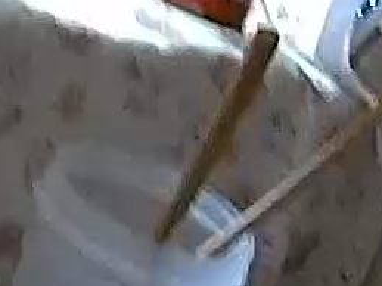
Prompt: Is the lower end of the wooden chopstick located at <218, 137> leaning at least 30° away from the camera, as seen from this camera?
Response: yes

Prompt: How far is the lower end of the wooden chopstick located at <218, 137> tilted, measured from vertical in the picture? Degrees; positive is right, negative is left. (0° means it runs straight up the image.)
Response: -29

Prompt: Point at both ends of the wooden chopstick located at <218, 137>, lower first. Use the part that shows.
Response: <156, 243> and <275, 29>

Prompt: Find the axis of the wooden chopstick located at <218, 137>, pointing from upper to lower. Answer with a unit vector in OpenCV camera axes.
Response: (-0.32, 0.57, 0.76)

